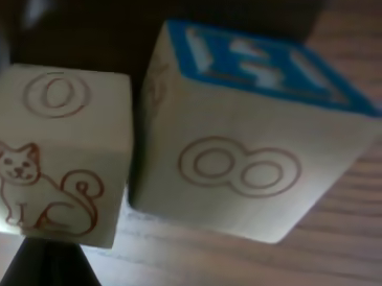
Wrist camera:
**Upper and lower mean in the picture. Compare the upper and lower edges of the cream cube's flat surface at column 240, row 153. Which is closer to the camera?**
The upper edge

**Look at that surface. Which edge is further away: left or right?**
The right edge

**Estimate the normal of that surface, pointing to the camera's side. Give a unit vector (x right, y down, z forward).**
(0.15, 0.58, -0.80)

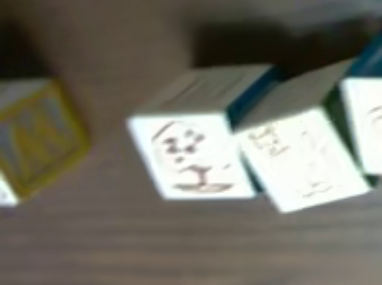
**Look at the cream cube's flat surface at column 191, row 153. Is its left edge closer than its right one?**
Nope

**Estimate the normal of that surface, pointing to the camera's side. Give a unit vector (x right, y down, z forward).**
(-0.53, 0.52, -0.67)

